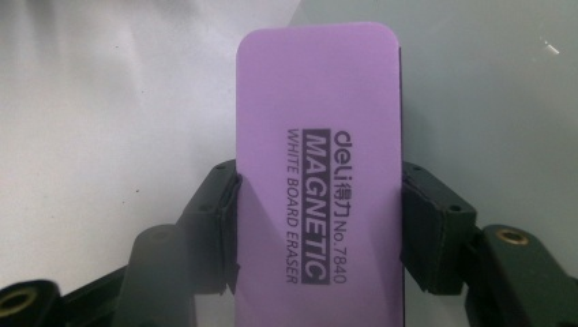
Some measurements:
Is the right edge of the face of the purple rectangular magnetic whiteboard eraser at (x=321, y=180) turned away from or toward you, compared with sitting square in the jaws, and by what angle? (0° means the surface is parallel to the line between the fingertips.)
6 degrees toward.
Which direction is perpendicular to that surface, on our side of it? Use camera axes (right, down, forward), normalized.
(-0.09, -0.03, -1.00)
